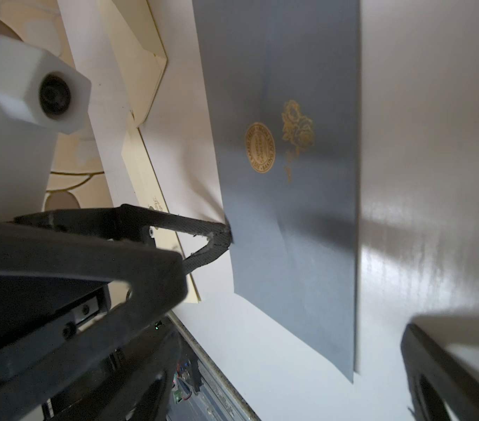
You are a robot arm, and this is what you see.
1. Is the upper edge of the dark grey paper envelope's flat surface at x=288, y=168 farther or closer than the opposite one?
Closer
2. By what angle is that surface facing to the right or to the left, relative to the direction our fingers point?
43 degrees left
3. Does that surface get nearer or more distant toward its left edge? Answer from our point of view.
More distant
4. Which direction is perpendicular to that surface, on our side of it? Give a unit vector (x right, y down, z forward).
x=-0.81, y=0.26, z=-0.53
